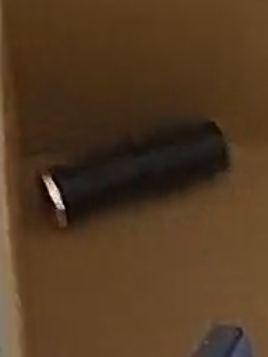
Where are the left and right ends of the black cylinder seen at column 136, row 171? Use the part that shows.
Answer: column 45, row 199 and column 227, row 142
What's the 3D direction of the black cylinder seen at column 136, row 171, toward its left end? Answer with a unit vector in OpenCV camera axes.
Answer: [-0.90, 0.28, -0.34]
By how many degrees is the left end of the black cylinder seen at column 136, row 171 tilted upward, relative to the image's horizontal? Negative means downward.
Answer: -17
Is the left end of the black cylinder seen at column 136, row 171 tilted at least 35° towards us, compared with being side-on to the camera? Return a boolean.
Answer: False
